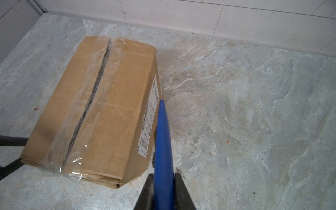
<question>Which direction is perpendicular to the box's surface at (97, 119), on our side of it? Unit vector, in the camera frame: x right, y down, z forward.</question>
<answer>x=0.01, y=-0.40, z=-0.92</answer>
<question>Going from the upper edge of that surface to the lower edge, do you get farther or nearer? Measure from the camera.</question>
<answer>nearer</answer>
